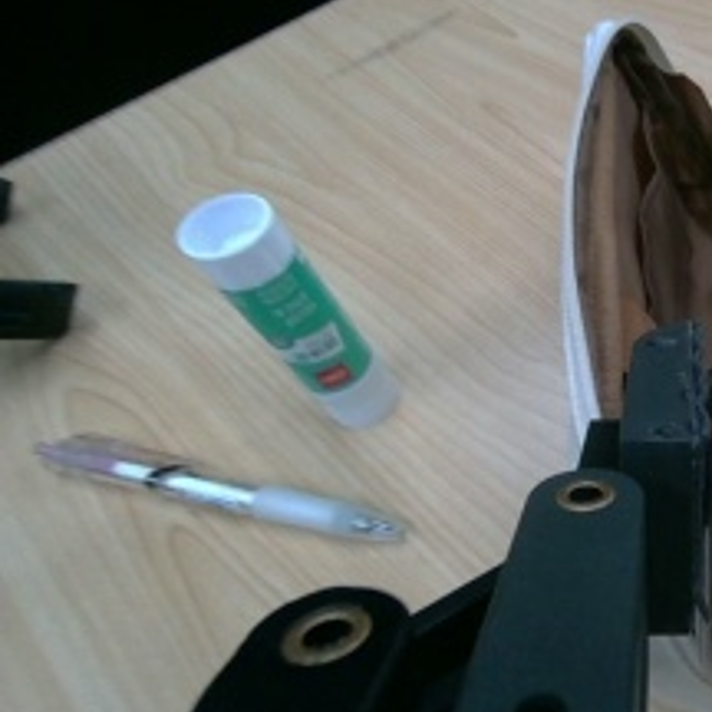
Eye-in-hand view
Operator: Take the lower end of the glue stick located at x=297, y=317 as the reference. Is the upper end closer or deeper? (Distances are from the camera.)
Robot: closer
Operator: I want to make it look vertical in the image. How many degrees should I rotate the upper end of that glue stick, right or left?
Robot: turn it right by 38 deg
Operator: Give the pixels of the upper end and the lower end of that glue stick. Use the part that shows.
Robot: x=206, y=202 and x=379, y=421
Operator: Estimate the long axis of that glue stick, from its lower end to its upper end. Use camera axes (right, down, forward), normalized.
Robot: (-0.40, -0.59, -0.71)
